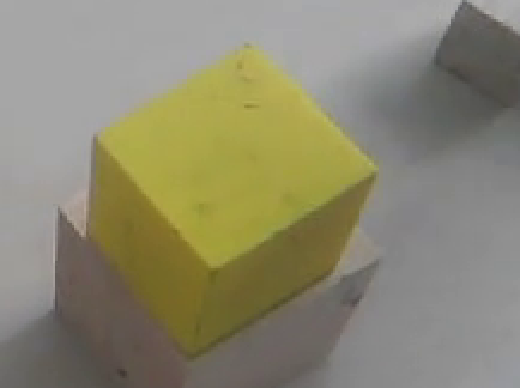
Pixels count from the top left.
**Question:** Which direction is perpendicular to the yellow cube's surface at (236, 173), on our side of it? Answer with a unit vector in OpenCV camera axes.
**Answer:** x=0.13, y=-0.53, z=-0.84

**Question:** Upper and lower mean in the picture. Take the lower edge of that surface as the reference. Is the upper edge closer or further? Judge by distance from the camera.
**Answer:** further

